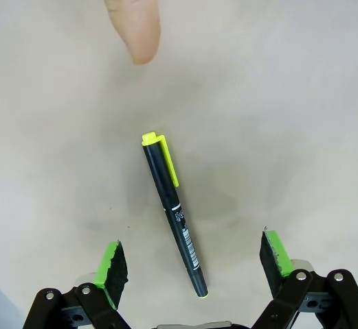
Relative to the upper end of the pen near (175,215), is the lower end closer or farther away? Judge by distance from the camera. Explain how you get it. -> Ends: lower (202,298); upper (149,132)
Axis, upper to lower (right, down, forward): x=0.27, y=0.92, z=0.28
Result: farther away
